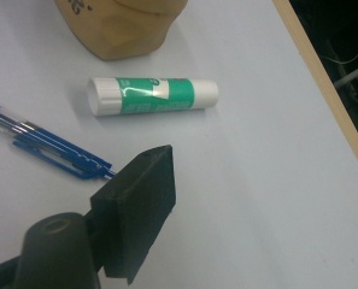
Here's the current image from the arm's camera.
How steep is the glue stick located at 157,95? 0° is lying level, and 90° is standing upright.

0°

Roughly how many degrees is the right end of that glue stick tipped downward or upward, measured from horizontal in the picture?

upward by 2°

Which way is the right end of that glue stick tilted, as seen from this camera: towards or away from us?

away from us

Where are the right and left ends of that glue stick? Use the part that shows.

217,93 and 88,98

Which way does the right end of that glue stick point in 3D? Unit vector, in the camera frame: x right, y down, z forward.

(0.86, -0.16, 0.48)

